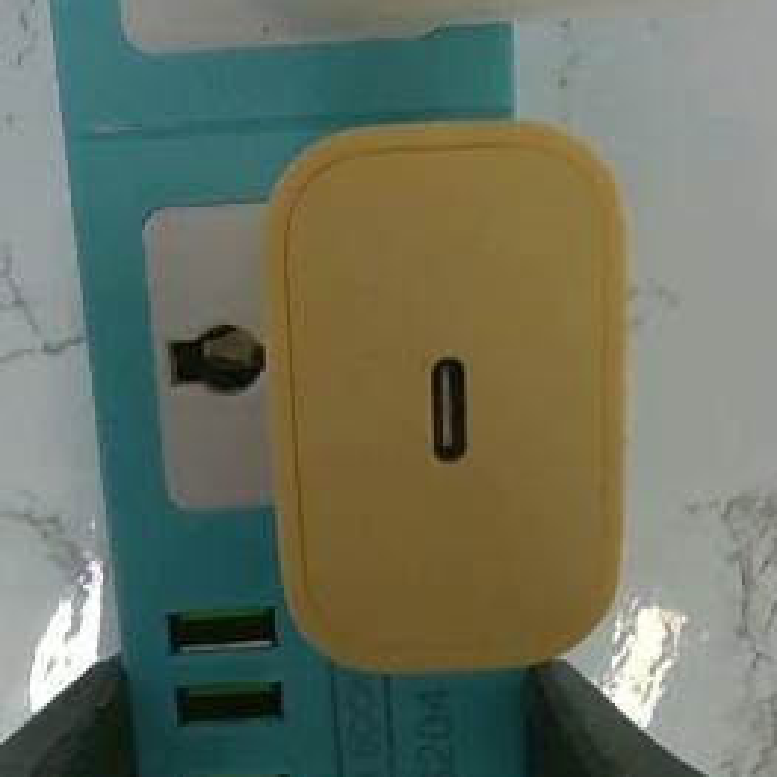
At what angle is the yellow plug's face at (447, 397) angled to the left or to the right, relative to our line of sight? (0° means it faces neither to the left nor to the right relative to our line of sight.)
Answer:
right by 6 degrees
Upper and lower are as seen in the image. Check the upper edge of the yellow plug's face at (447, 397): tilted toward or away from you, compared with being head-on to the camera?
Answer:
toward
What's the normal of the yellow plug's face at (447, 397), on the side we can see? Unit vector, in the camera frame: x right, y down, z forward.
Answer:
[0.06, 0.17, -0.98]
